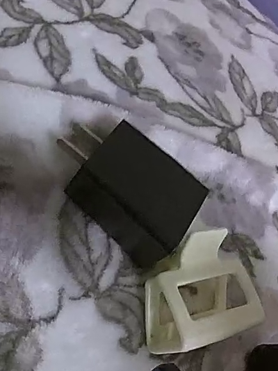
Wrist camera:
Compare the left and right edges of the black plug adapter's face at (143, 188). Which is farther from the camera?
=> The right edge.
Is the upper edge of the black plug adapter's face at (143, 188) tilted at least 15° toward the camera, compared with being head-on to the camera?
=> No.
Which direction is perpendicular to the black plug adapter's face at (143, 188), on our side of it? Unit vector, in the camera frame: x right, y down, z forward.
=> (0.41, -0.43, -0.81)
